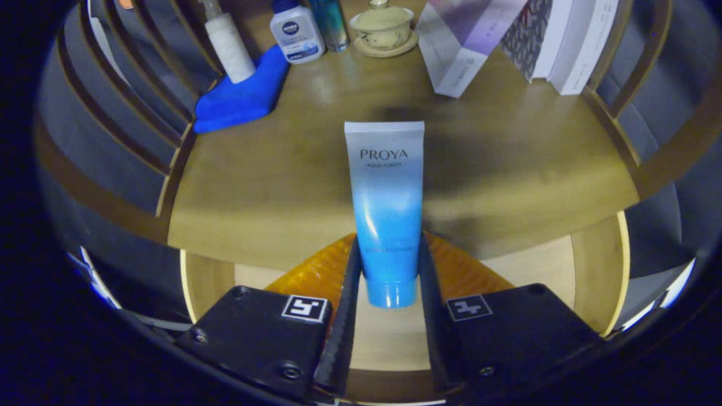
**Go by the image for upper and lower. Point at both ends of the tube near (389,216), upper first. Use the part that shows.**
(387,120) and (391,308)

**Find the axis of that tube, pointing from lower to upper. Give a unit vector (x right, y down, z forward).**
(-0.04, -0.94, -0.34)

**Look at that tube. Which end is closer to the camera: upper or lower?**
the upper end

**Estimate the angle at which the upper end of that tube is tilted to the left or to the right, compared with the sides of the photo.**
1 degree to the left

